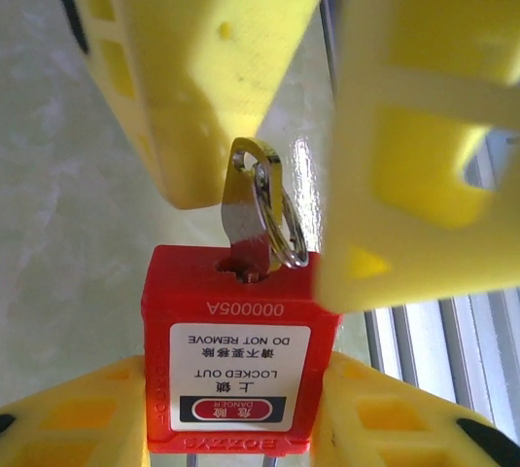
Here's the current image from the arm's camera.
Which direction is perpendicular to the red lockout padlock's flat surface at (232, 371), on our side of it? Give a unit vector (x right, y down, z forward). x=0.12, y=0.41, z=-0.90
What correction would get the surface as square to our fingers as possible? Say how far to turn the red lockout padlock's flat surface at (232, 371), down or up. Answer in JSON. {"turn": "down", "degrees": 5}
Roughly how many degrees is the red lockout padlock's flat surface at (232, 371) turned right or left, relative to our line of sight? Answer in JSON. {"direction": "right", "degrees": 4}
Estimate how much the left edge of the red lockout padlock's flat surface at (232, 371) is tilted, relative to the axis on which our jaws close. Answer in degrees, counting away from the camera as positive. -4
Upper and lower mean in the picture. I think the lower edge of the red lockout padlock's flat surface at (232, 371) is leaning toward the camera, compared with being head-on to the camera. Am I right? no
